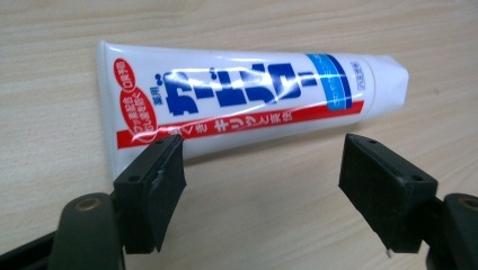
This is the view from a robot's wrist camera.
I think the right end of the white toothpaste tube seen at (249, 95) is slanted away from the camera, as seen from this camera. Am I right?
yes
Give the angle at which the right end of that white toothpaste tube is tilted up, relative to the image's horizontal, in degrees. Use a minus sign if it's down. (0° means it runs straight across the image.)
3
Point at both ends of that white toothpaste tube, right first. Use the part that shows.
(407, 87) and (101, 102)
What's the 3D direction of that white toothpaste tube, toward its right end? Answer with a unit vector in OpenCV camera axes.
x=0.98, y=-0.08, z=0.17
